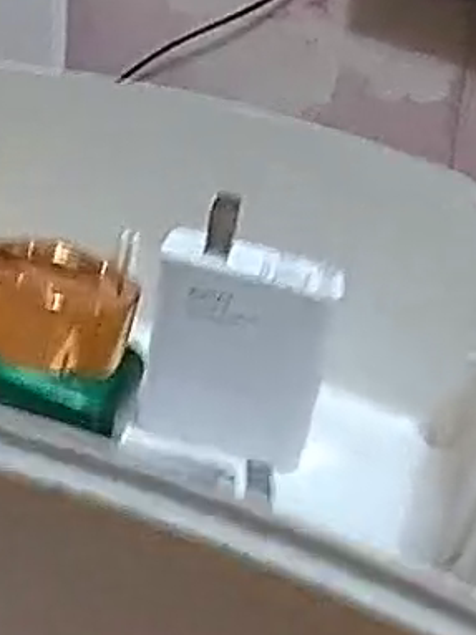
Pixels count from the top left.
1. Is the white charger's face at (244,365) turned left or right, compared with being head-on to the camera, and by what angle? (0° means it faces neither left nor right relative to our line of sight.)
Left by 6°.
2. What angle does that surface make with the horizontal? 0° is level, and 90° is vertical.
90°.
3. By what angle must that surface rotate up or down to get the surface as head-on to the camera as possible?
Turn it up by 23°.
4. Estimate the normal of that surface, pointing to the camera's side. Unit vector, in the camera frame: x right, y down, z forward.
(-0.09, 0.35, -0.93)
